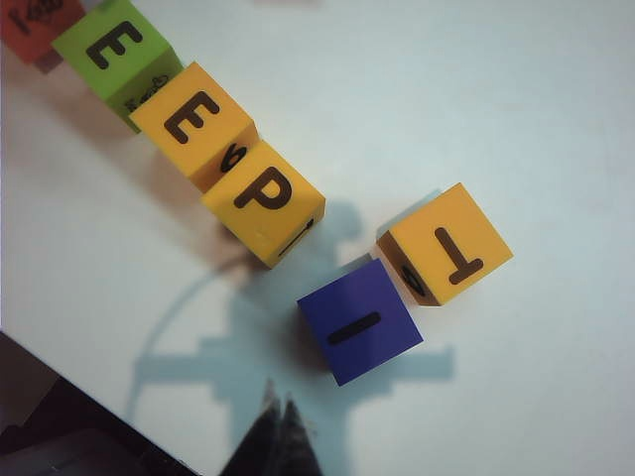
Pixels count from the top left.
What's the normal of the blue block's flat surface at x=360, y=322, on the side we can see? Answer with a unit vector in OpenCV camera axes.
(0.01, -0.15, -0.99)
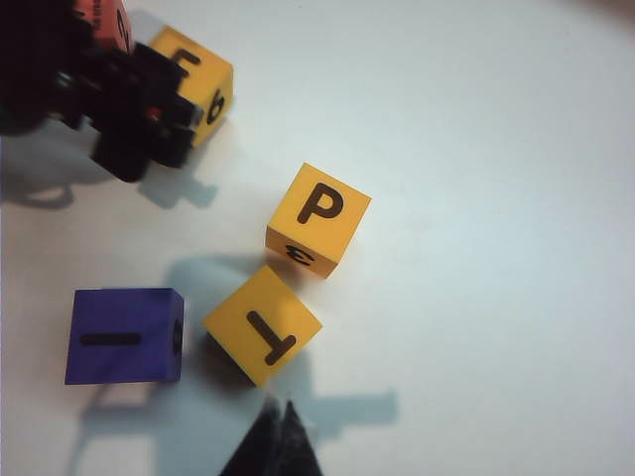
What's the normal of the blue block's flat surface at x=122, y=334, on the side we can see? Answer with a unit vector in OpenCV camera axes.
(0.14, -0.28, -0.95)
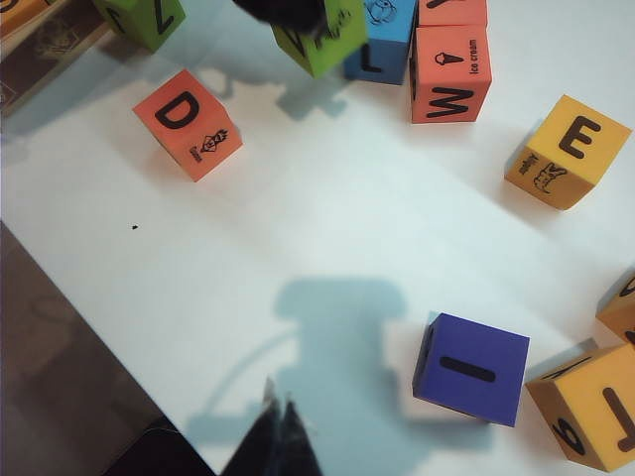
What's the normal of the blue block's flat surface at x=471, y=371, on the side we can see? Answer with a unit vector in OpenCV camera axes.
(-0.10, -0.33, -0.94)
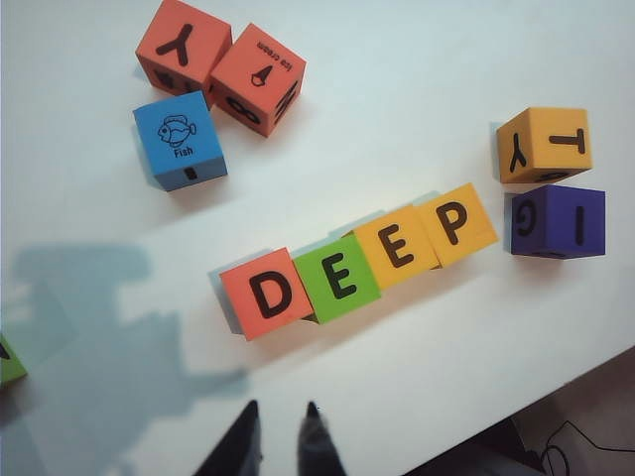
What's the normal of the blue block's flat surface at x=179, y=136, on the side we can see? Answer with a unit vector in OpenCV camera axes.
(0.13, -0.10, -0.99)
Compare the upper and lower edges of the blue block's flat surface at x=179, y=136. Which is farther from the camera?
upper
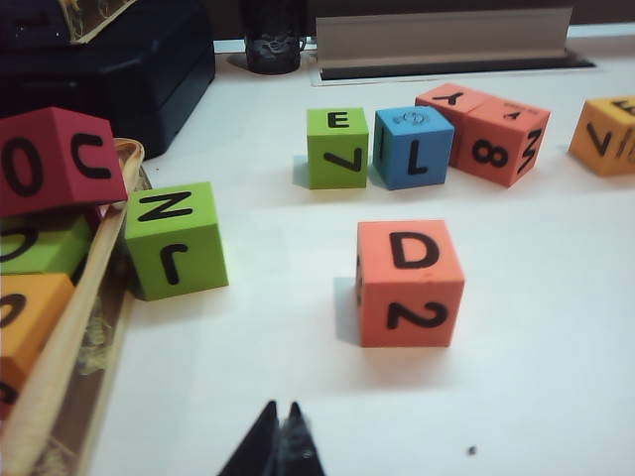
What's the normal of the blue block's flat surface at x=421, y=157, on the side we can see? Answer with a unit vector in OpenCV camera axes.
(0.18, 0.61, -0.77)
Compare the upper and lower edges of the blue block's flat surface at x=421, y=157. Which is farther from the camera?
lower
